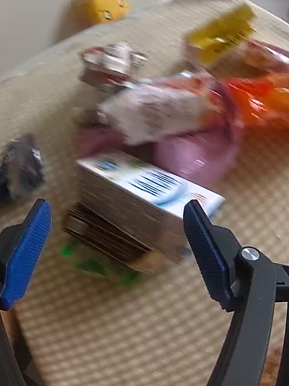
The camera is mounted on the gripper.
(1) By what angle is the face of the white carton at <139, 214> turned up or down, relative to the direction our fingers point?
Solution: Down by 2 deg
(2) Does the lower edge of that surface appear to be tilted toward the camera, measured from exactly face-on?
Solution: No
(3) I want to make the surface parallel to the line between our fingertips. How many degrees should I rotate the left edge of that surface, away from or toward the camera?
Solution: Turn it toward the camera by 40 deg
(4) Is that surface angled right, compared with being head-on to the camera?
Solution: No
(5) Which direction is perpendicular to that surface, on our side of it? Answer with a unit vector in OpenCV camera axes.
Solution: [-0.56, 0.36, -0.74]
